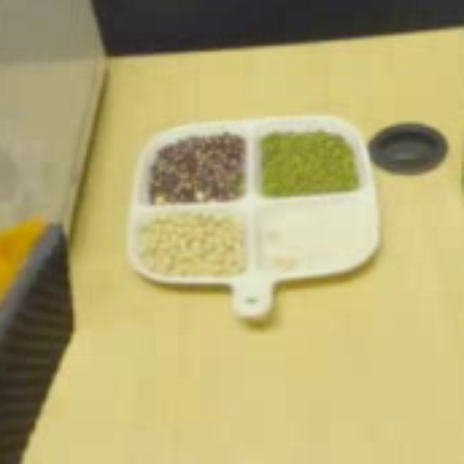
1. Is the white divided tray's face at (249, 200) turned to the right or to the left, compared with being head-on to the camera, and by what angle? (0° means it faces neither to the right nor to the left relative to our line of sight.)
left by 10 deg
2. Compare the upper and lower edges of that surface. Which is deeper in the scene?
upper
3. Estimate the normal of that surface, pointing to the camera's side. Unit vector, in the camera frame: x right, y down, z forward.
(-0.14, -0.63, -0.76)
